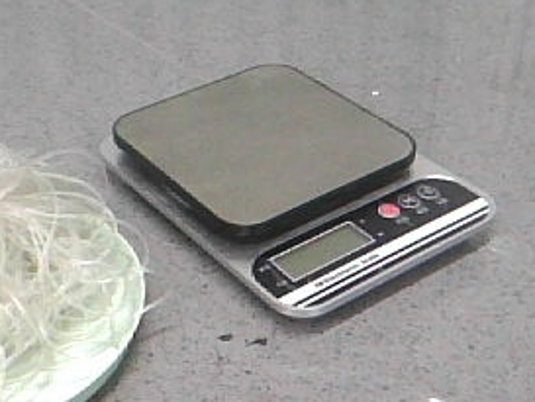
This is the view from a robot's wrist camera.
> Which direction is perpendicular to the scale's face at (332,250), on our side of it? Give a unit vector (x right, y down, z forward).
x=0.07, y=-0.77, z=-0.63
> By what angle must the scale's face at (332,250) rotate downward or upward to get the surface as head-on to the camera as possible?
Turn it downward by 48°.
